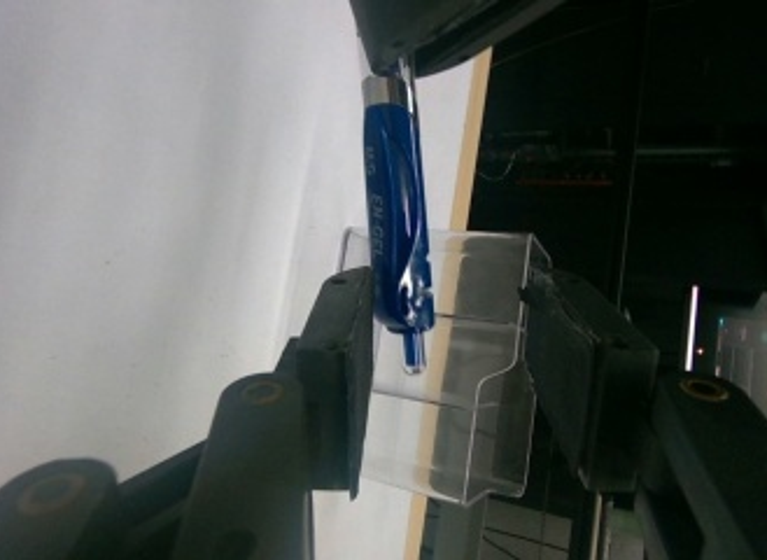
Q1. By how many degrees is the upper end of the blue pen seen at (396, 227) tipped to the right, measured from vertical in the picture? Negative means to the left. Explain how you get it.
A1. Ends: upper (383, 74); lower (409, 373)
Result: -5

